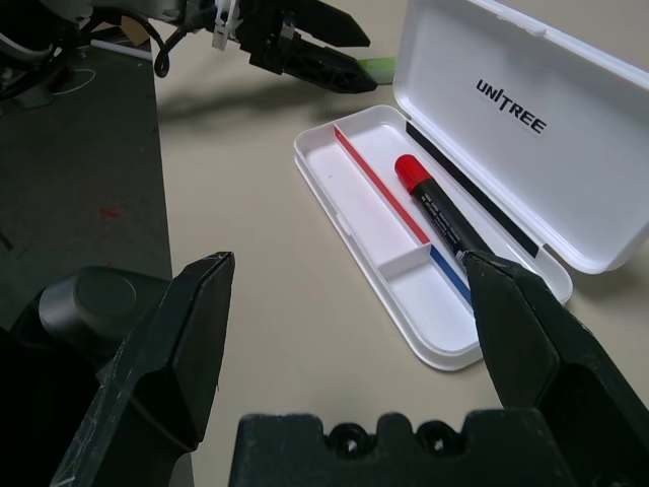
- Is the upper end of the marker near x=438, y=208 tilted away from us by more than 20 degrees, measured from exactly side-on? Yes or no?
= yes
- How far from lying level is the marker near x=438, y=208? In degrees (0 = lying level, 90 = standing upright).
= 0 degrees
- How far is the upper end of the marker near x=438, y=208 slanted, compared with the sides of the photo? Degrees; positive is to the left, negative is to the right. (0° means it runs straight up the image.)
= 37
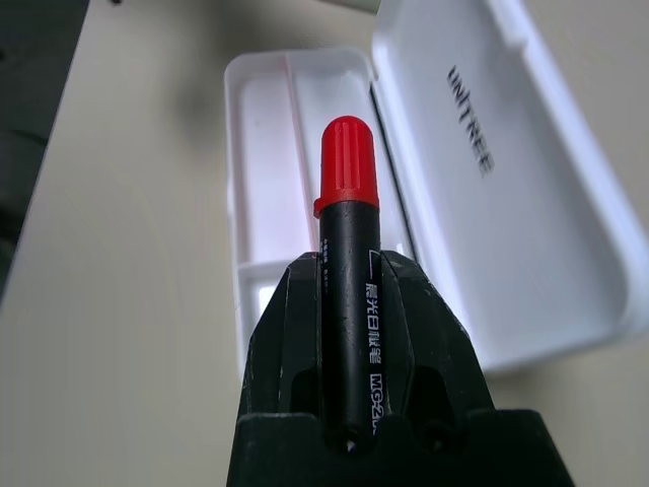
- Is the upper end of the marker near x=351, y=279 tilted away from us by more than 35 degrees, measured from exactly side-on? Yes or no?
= no
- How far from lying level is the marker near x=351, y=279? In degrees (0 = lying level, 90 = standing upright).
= 1 degree
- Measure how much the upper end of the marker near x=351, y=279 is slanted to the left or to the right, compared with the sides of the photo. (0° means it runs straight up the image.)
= left by 1 degree
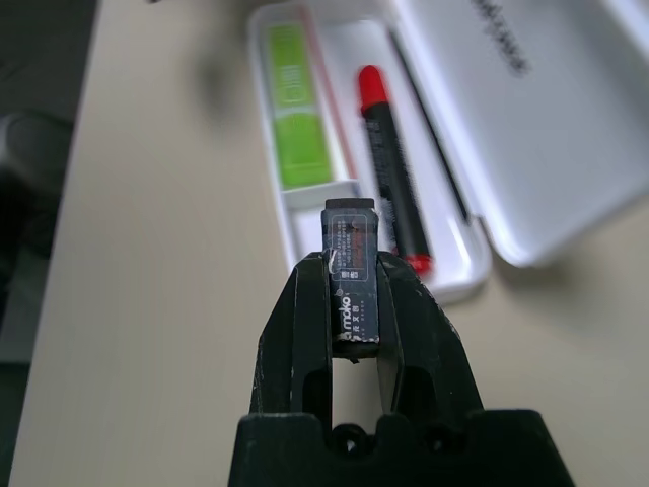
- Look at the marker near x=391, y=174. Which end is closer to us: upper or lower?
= lower
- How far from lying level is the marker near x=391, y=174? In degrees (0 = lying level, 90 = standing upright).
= 1 degree
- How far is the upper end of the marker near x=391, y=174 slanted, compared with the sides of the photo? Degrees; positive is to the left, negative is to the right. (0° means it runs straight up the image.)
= 14
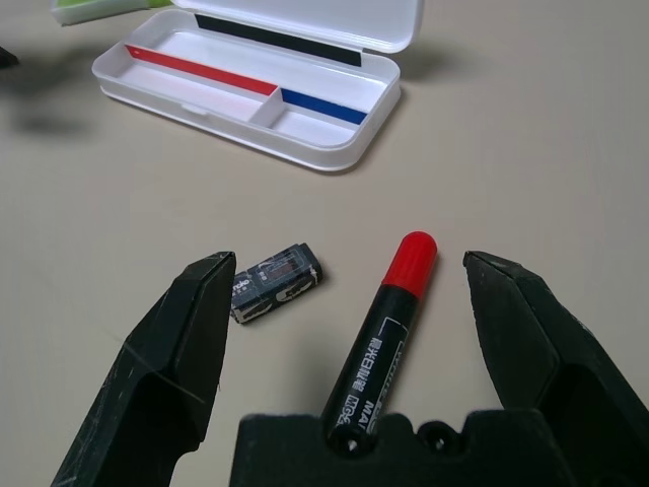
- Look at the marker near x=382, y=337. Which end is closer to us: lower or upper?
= lower
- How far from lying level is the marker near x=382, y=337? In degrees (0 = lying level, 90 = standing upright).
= 1 degree
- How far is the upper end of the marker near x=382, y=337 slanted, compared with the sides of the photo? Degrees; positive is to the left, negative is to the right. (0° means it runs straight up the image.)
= -22
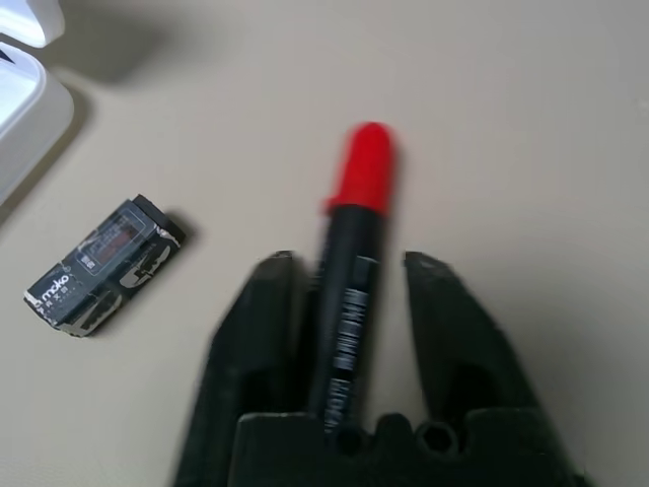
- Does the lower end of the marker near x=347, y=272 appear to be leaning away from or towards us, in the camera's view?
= towards
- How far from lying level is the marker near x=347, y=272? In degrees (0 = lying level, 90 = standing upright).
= 3 degrees
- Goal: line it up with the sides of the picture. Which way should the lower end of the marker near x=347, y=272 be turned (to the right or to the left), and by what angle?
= turn it right by 10 degrees
